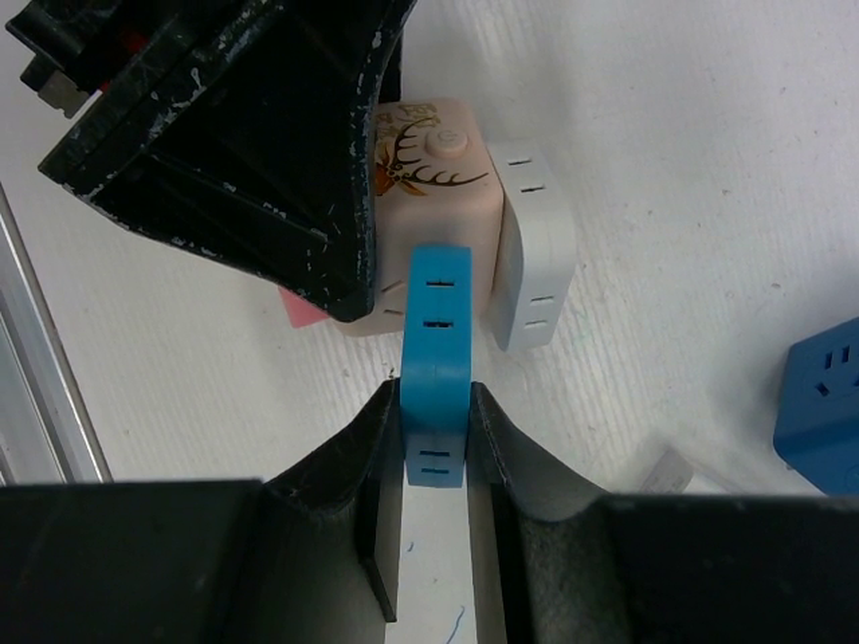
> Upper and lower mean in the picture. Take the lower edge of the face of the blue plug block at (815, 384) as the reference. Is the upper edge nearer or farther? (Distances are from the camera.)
farther
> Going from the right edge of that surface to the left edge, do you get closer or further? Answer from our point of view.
further
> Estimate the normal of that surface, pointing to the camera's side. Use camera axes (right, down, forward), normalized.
(-0.78, -0.63, -0.02)
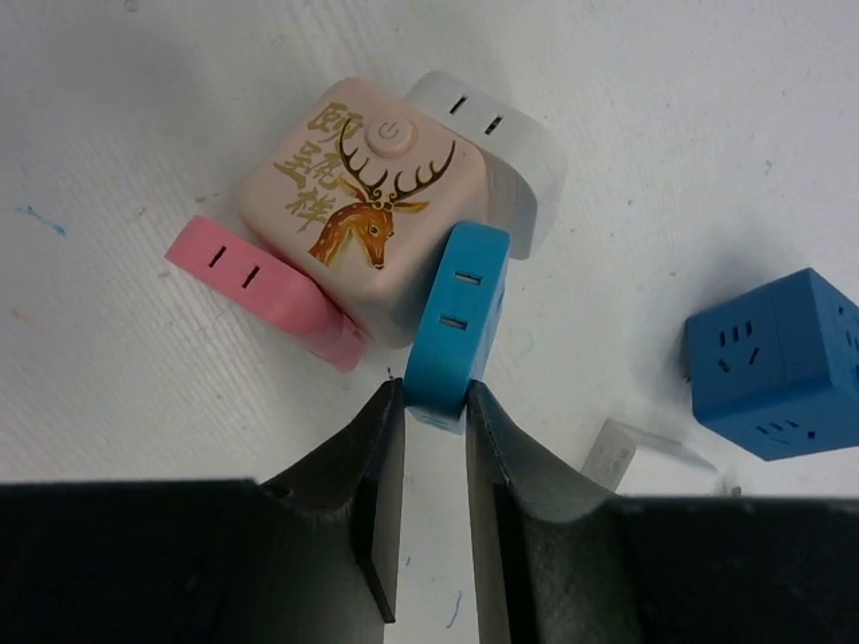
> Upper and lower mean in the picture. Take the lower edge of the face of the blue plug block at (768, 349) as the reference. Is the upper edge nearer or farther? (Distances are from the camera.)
farther
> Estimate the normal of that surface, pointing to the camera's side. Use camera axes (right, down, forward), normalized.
(-0.82, -0.44, -0.35)
